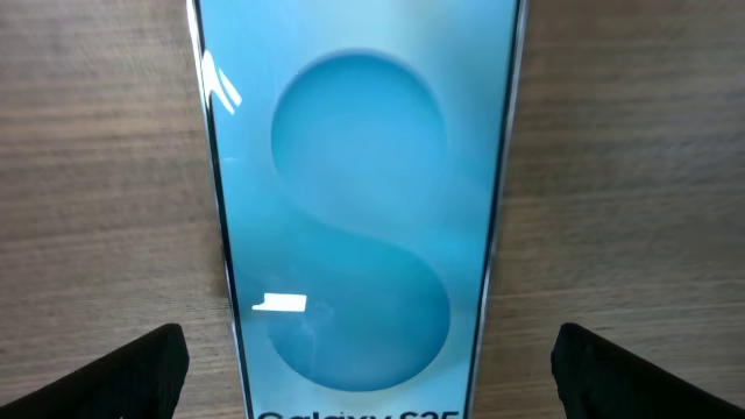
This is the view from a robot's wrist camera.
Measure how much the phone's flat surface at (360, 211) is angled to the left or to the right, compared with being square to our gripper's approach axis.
3 deg to the right.
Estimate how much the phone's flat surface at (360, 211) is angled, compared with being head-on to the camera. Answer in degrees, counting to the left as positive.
-1
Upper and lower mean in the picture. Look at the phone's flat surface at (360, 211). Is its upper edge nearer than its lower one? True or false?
True.
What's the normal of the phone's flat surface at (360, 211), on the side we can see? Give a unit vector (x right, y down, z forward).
(0.04, 0.32, -0.95)
